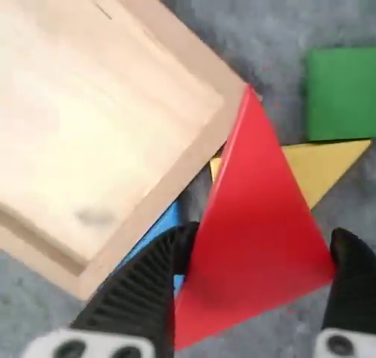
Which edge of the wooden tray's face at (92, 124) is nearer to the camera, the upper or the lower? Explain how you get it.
Normal (right, down, forward): [-0.10, 0.30, -0.95]
Result: upper
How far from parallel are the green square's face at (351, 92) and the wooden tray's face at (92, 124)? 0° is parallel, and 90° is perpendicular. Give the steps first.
Normal (right, down, forward): [-0.11, 0.26, -0.96]
Other normal: [-0.10, 0.30, -0.95]
Result: 2°
